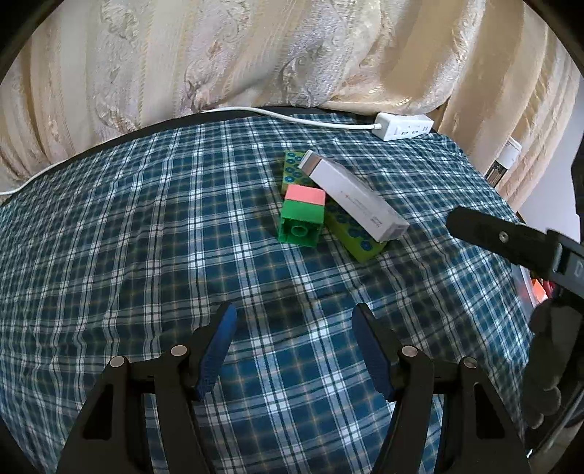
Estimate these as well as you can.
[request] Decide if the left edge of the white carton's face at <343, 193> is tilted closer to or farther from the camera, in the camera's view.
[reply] Farther from the camera
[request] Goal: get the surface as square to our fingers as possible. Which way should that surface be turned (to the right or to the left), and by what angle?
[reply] Turn it to the right by 40°
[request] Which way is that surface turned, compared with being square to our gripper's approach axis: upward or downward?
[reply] Upward
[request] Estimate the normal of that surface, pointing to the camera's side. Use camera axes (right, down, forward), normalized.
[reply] x=-0.62, y=0.01, z=-0.78
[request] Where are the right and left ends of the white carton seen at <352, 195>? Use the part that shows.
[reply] <397, 240> and <304, 153>
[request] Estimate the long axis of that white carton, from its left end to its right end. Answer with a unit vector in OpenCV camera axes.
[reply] x=0.60, y=0.70, z=-0.38
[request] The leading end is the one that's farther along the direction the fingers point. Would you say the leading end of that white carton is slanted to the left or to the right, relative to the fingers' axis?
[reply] To the left
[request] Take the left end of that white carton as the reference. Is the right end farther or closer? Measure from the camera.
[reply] Closer
